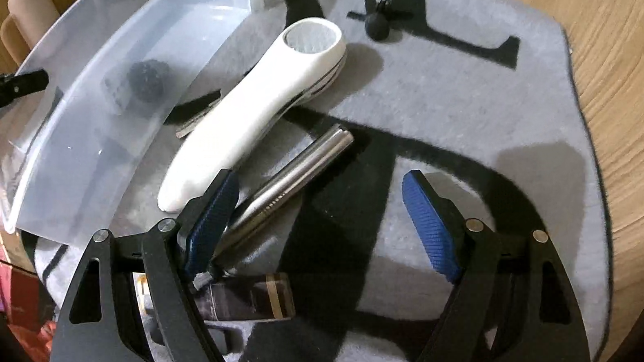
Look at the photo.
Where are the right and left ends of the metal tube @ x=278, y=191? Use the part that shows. x=345, y=127 and x=209, y=252
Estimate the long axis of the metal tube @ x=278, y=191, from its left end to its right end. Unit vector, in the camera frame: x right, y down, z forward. [0.70, -0.70, 0.16]
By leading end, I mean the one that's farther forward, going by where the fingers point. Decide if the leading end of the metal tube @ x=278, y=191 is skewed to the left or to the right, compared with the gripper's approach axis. right
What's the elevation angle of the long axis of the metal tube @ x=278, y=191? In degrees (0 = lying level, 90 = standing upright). 4 degrees
